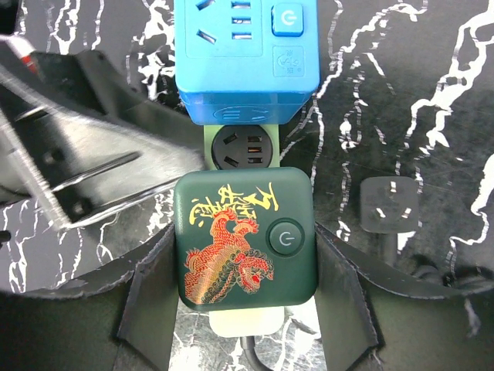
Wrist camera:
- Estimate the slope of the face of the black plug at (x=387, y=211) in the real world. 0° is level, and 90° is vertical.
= 1°
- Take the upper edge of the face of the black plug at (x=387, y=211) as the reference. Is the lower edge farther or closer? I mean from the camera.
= farther
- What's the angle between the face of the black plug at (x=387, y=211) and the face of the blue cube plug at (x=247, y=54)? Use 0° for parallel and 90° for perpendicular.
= 19°
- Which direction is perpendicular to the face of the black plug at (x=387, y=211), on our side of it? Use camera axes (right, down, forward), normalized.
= x=-0.33, y=0.08, z=-0.94
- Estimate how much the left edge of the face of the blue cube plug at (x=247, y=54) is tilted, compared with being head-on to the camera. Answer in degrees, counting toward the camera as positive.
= 0
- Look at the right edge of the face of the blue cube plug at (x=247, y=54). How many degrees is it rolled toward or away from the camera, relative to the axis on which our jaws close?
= 0°
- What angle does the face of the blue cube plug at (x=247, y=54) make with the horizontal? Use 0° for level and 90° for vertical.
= 19°
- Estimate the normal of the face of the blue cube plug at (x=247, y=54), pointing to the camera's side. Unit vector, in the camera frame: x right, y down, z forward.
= x=-0.01, y=0.04, z=-1.00
